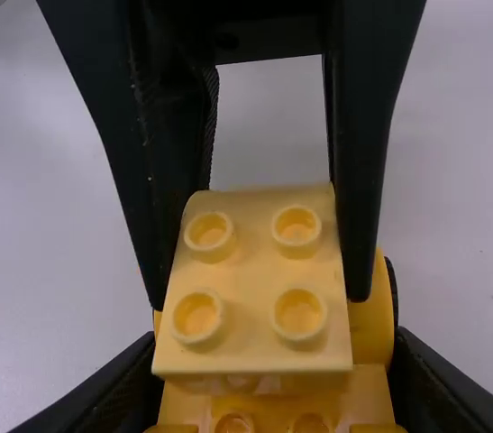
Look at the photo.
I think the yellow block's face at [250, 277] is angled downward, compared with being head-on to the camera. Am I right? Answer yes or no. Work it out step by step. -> Normal (right, down, forward): (-0.17, -0.50, -0.85)
Result: no
